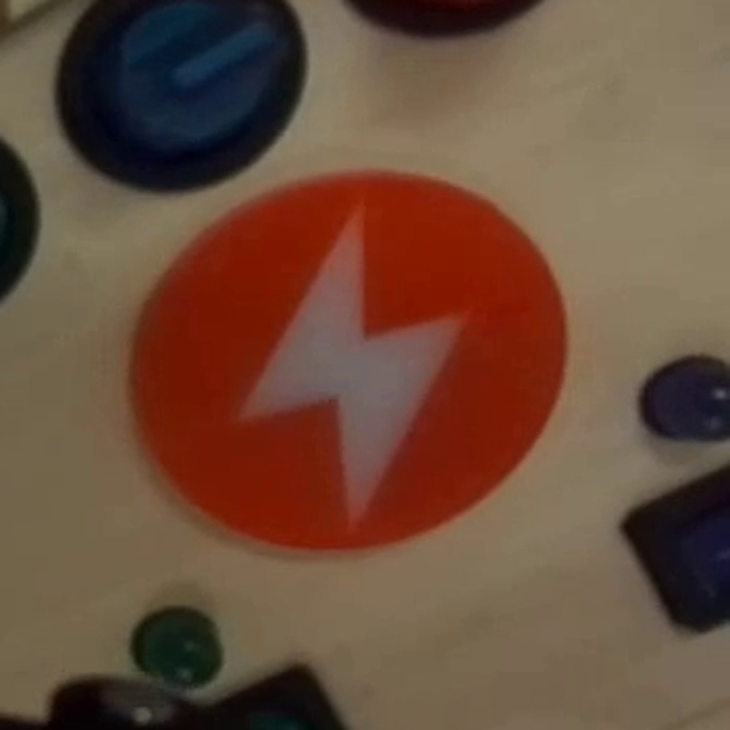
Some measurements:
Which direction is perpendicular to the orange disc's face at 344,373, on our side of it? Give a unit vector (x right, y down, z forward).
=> x=0.37, y=0.23, z=-0.90
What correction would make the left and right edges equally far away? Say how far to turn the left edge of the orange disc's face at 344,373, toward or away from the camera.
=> Turn it away from the camera by 22 deg
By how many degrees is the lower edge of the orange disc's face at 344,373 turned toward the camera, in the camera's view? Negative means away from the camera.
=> -14
